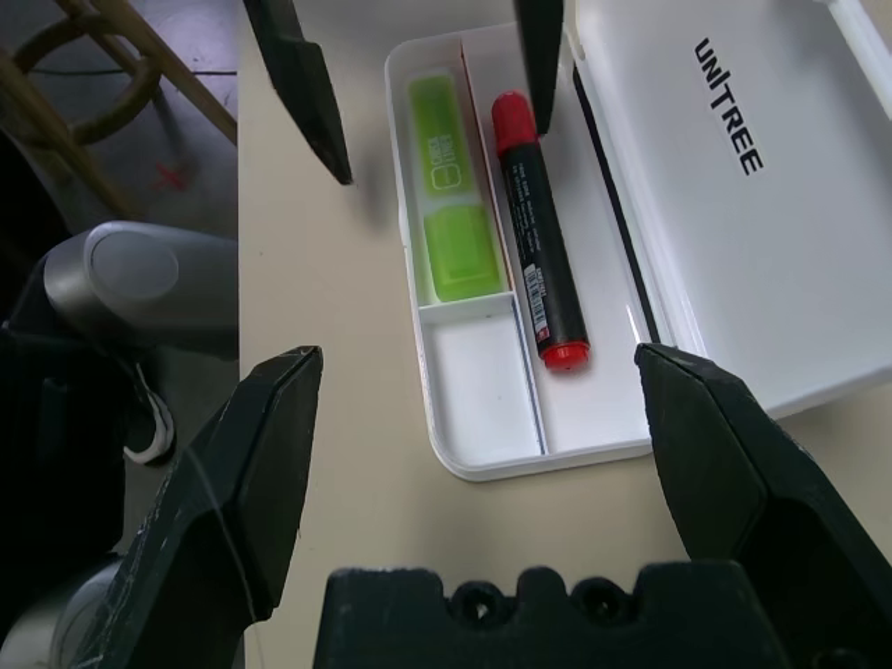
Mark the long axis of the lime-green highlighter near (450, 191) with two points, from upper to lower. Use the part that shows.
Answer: (428, 76) and (471, 297)
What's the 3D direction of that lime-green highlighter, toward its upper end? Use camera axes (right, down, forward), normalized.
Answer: x=-0.16, y=-0.92, z=0.36
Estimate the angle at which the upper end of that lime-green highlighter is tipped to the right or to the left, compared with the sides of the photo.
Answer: left by 11°
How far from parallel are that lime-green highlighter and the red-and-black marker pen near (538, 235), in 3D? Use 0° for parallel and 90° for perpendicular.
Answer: 2°
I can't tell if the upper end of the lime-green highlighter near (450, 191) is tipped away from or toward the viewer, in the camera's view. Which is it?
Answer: away
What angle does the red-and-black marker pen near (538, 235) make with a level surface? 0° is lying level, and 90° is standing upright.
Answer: 0°
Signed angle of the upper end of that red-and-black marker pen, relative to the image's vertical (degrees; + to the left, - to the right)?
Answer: 12
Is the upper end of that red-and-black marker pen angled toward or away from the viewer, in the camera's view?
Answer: away
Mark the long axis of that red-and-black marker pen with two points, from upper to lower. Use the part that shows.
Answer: (506, 93) and (567, 370)
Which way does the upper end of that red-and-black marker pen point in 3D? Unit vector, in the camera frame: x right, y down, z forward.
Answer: x=-0.12, y=-0.92, z=0.37
